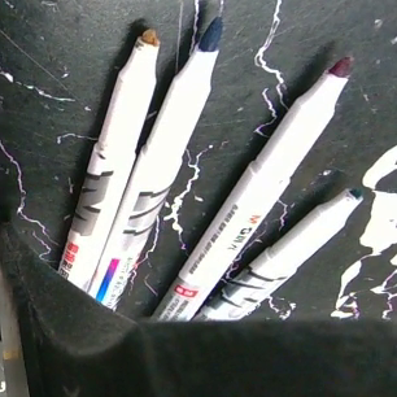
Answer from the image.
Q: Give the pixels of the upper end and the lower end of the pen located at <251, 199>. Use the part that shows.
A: <348, 57> and <165, 326>
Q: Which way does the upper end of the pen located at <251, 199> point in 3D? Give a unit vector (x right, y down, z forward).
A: [0.39, -0.71, -0.58]
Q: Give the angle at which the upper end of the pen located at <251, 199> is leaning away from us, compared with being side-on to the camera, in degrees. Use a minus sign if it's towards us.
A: -36
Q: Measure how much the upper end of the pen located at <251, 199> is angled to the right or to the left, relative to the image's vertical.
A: 34 degrees right.
